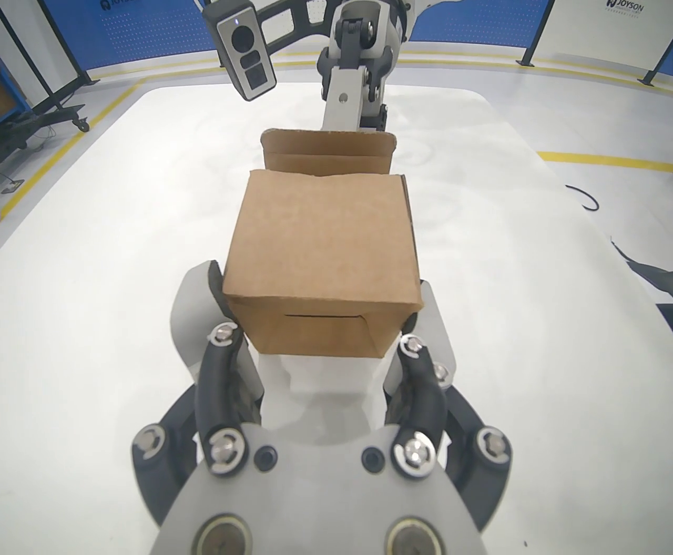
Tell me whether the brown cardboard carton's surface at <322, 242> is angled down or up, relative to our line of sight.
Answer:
up
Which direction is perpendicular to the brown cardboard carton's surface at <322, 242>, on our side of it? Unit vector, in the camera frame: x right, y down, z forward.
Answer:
[0.04, -0.53, -0.85]
